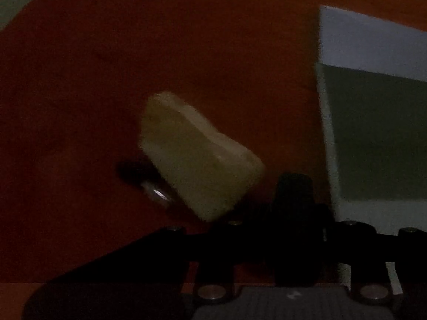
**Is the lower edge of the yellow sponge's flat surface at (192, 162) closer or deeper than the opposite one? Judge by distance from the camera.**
deeper

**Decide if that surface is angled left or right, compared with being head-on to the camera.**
left

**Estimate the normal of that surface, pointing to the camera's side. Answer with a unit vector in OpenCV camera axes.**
(-0.66, 0.25, -0.70)

